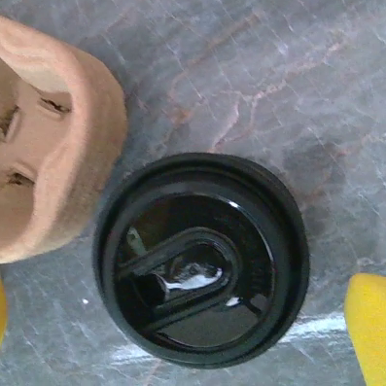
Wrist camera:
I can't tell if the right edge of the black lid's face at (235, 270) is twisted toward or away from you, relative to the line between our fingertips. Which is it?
toward me

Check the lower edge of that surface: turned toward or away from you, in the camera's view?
away from me

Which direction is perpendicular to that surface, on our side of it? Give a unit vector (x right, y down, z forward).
(-0.14, 0.13, -0.98)

